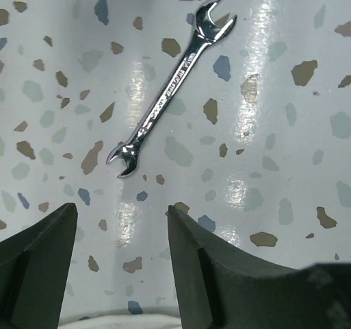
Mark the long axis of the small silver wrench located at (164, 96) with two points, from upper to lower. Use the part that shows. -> (224, 3) and (114, 175)
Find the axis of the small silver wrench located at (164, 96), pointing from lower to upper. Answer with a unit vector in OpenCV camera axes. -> [0.56, -0.82, -0.10]
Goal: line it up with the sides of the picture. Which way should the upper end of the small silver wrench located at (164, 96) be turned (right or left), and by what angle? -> Turn it left by 33°.
